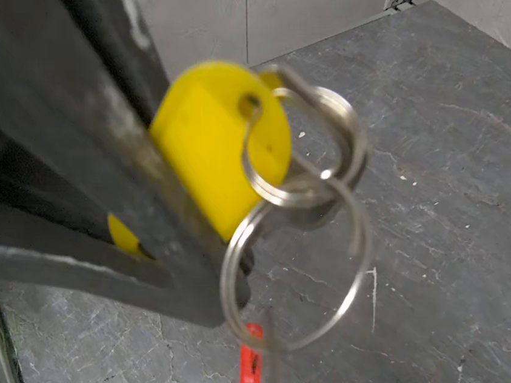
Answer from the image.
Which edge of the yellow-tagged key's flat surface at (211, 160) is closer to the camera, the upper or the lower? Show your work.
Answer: Normal (right, down, forward): [0.00, 0.39, -0.92]
Result: the upper edge
